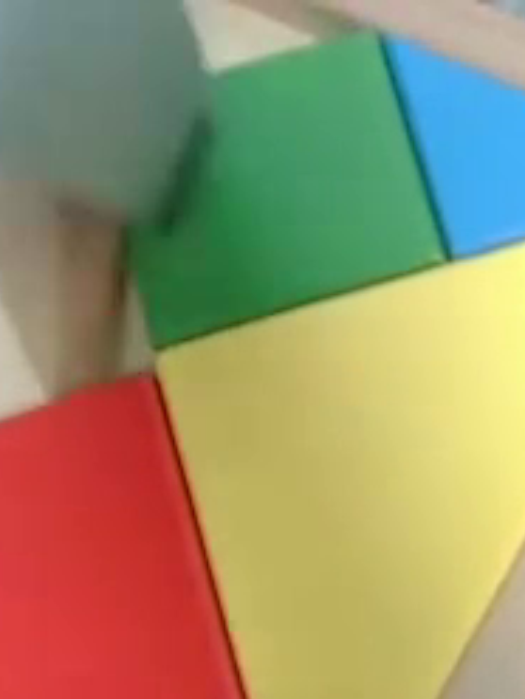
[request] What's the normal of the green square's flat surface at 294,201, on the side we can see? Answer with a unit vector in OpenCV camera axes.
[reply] x=-0.37, y=-0.47, z=-0.81
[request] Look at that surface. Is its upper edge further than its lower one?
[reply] Yes.
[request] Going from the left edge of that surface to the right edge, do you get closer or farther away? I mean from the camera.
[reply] Closer.
